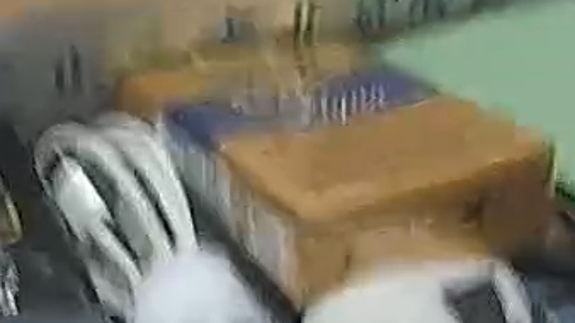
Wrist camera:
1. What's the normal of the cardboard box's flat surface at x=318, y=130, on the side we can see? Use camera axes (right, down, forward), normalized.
[-0.06, -0.91, -0.40]
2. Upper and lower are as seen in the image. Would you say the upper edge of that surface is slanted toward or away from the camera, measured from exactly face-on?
away from the camera
